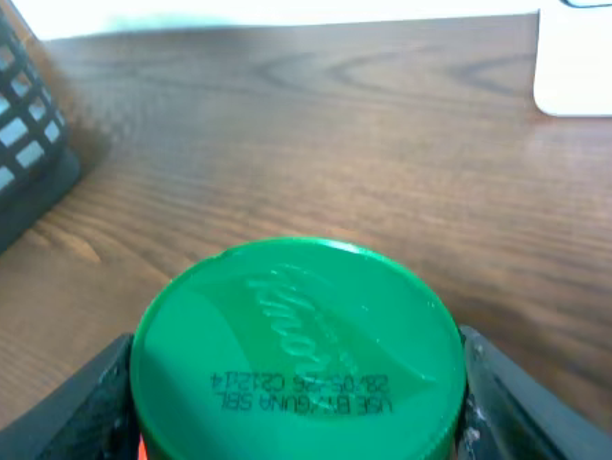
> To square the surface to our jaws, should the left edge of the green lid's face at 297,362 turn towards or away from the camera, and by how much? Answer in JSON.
{"turn": "none", "degrees": 0}
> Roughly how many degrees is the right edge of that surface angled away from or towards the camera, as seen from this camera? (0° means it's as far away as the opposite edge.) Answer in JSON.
{"direction": "away", "degrees": 1}
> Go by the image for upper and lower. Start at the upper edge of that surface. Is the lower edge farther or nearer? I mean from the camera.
nearer
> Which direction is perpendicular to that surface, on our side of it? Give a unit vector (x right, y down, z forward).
(0.02, -0.69, -0.73)
